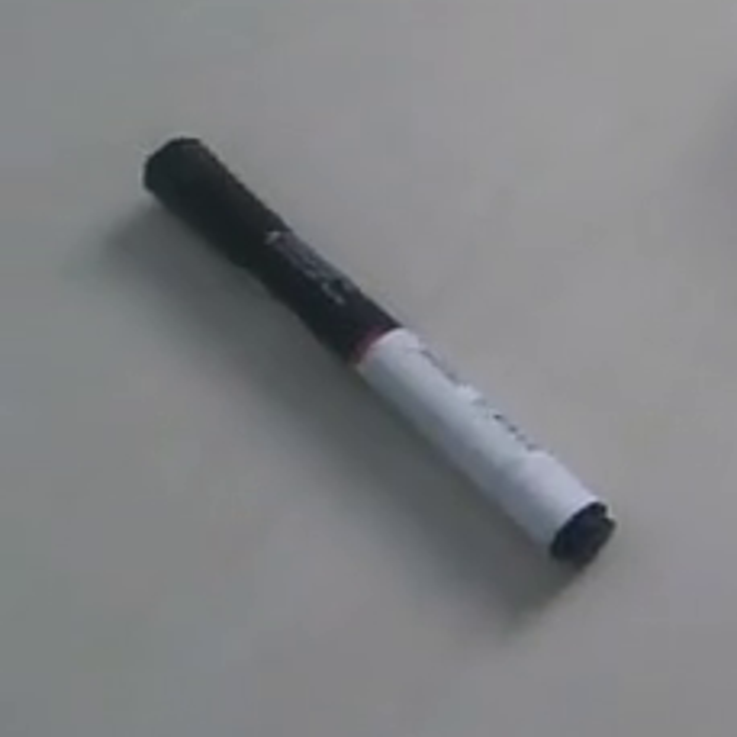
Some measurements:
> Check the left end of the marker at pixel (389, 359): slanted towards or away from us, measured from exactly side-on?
Away.
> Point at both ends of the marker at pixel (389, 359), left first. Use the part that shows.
(158, 151) and (600, 549)
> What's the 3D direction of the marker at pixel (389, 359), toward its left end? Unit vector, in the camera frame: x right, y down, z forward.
(-0.63, -0.62, 0.47)
